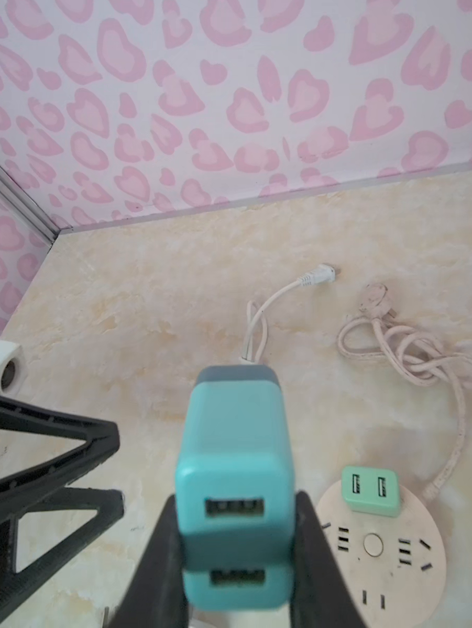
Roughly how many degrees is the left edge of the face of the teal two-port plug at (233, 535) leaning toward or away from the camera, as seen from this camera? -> Away from the camera by 3°.
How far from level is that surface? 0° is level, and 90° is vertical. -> 54°.
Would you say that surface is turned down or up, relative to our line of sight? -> Down.
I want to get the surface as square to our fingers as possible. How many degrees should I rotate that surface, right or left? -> Turn it right by 3°.
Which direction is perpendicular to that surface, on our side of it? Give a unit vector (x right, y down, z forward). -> x=-0.03, y=0.28, z=-0.96
